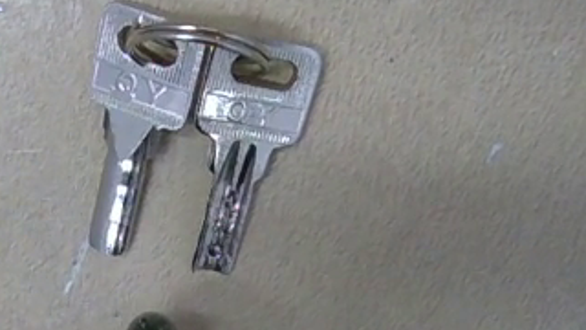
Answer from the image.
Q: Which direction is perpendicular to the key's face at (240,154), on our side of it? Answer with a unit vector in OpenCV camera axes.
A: [0.18, 0.38, -0.91]
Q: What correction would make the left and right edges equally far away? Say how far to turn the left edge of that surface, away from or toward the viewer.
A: turn it 8 deg away from the viewer
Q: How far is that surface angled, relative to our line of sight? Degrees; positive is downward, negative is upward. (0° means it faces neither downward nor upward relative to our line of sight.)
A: 22
